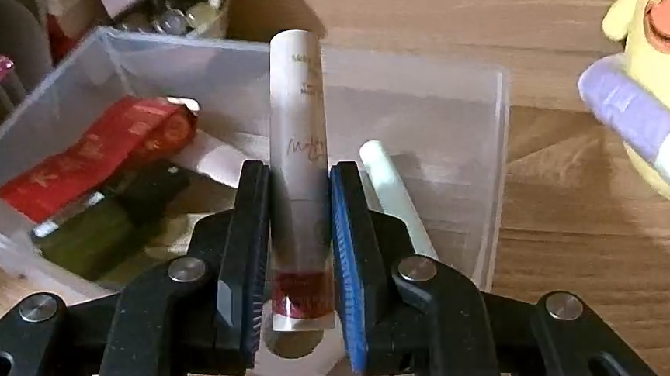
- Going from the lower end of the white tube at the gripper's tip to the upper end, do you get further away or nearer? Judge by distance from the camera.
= further away
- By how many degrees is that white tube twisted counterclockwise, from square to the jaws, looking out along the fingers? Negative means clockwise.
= 1
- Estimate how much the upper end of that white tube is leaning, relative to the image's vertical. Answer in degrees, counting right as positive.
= -1
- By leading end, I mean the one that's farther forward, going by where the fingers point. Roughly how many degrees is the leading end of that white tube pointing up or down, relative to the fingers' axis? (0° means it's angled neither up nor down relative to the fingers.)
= up by 48 degrees
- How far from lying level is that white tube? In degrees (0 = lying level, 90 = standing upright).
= 26 degrees
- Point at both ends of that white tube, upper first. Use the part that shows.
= x=297, y=30 and x=300, y=331
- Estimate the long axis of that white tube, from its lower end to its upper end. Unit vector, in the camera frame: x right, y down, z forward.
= x=-0.03, y=-0.98, z=0.20
